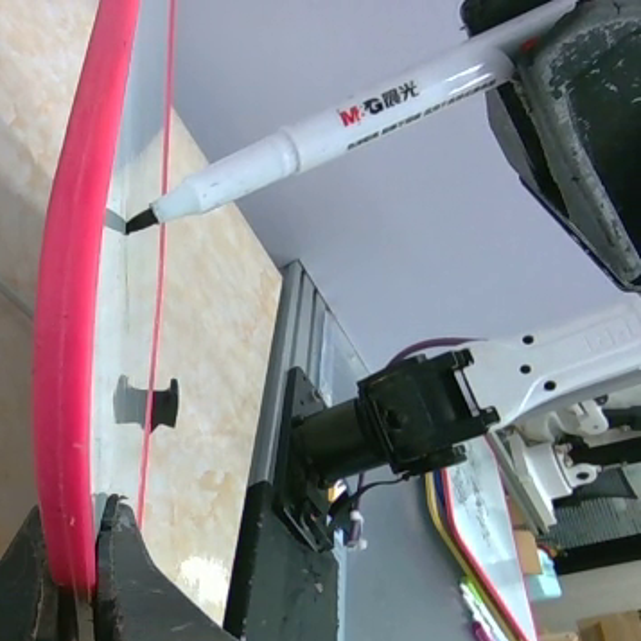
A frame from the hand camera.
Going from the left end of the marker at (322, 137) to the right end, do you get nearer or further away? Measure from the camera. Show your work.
Ends: right (579, 15); left (126, 230)
Axis, left to right (right, down, forward): [0.89, -0.39, 0.22]
Result: Further away.
